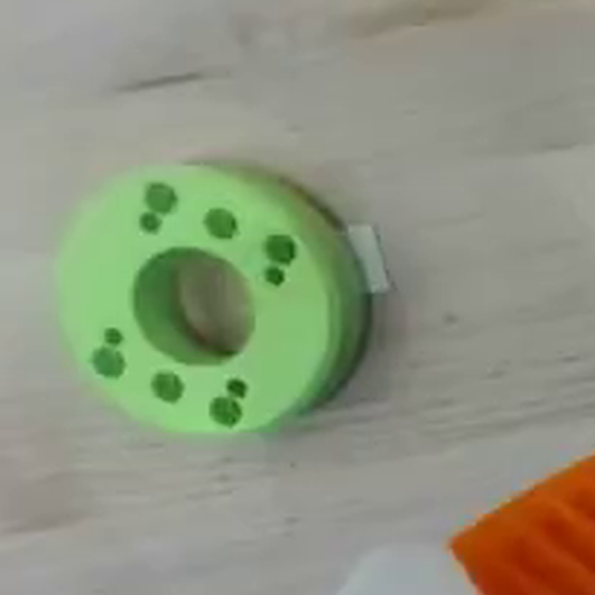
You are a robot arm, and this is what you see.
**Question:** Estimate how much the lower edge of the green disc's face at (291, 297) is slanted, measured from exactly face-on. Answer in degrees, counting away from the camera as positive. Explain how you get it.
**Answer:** Normal (right, down, forward): x=-0.49, y=0.12, z=-0.86
Result: 8

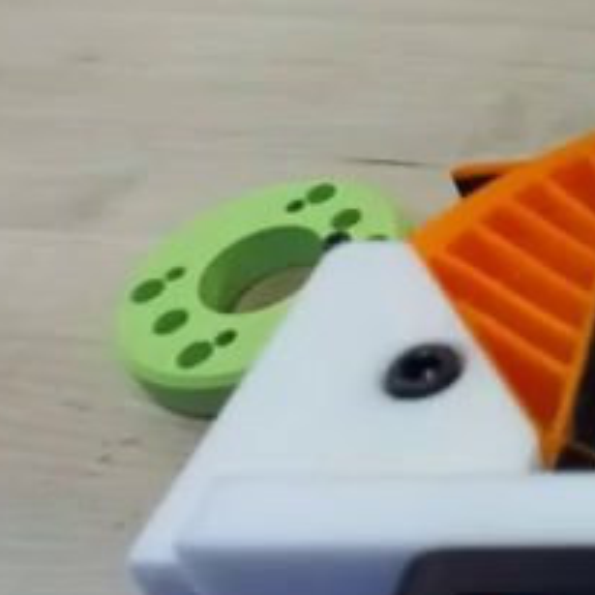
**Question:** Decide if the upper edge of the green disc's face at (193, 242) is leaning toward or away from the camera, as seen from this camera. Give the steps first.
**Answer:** Normal (right, down, forward): x=-0.37, y=-0.66, z=-0.66
Result: away from the camera

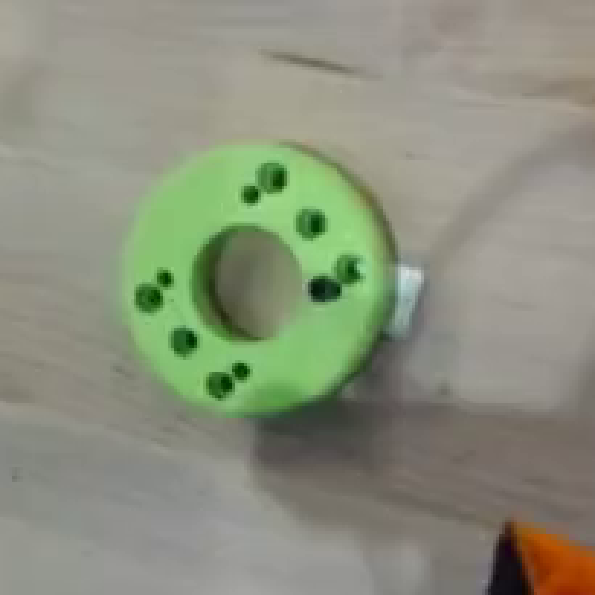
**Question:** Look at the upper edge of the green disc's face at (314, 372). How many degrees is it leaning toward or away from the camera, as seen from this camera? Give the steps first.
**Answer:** Normal (right, down, forward): x=-0.24, y=0.02, z=-0.97
Result: toward the camera by 5 degrees

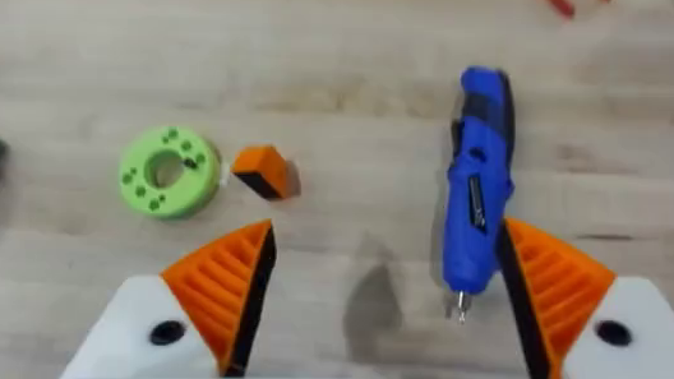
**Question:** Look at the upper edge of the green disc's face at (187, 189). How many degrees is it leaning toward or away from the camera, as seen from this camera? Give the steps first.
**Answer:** Normal (right, down, forward): x=-0.16, y=-0.30, z=-0.94
Result: away from the camera by 19 degrees

